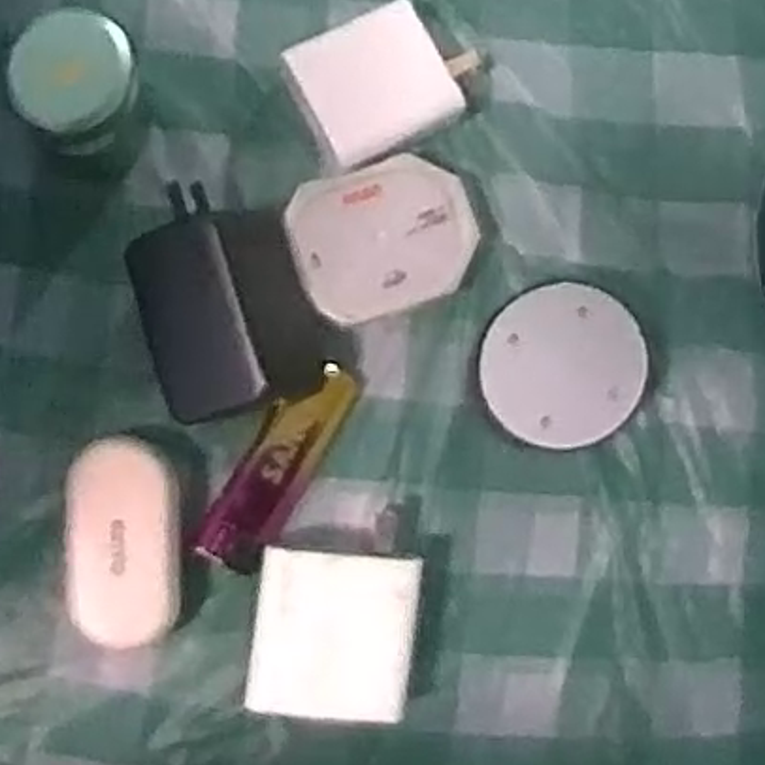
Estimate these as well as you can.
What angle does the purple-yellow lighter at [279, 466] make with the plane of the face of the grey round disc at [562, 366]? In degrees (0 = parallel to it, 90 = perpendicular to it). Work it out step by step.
Ends: upper [344, 368]; lower [212, 563]
Axis, lower to upper (right, down, forward): x=0.51, y=-0.85, z=0.12
Other normal: x=0.10, y=-0.08, z=-0.99
Result: 0 deg

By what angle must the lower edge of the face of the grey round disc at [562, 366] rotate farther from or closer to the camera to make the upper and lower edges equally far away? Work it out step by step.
Normal (right, down, forward): x=0.10, y=-0.08, z=-0.99
Result: turn it farther from the camera by 6 deg

